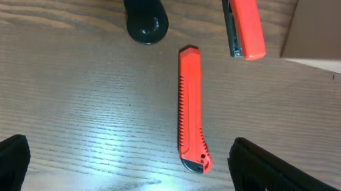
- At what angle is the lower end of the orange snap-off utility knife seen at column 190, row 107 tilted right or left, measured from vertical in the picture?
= 2° right
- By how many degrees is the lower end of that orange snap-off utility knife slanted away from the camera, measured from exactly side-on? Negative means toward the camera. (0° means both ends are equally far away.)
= 11
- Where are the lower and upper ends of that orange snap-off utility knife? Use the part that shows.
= column 192, row 172 and column 188, row 47
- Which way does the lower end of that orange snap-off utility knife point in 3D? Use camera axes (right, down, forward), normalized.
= (0.02, 0.99, 0.12)
